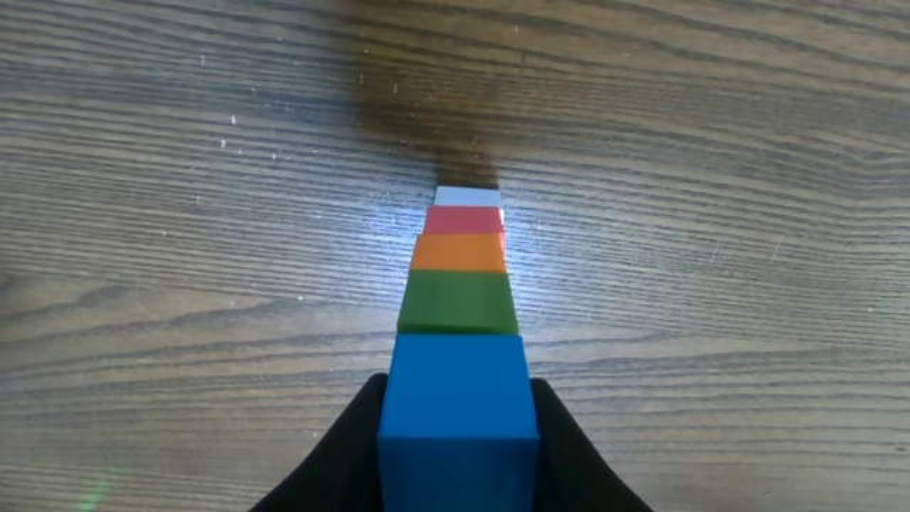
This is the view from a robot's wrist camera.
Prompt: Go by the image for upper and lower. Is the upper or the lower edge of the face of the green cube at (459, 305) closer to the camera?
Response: lower

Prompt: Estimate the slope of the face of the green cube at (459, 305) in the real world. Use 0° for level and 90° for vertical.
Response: 86°

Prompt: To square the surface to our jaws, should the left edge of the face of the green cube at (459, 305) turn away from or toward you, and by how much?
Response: turn it 2° toward me

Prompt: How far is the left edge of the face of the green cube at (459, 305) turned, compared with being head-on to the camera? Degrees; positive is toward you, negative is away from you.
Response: -1

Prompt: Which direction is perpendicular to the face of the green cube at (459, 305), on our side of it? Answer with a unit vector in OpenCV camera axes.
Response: x=-0.02, y=-0.89, z=-0.46

